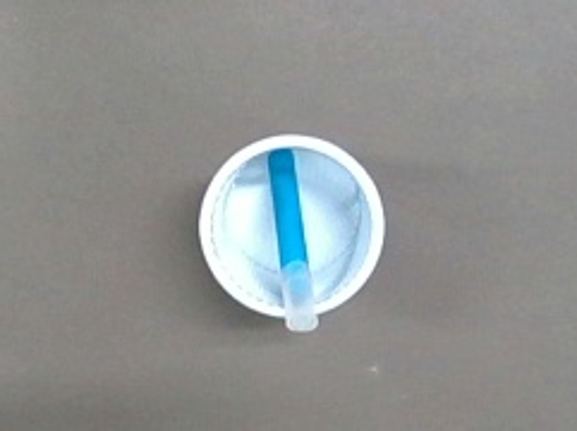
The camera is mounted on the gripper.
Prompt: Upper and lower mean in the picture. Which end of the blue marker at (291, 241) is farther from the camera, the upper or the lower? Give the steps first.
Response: Ends: lower (302, 331); upper (279, 149)
Axis, upper to lower (right, down, forward): (0.10, 0.80, -0.60)
Result: Upper.

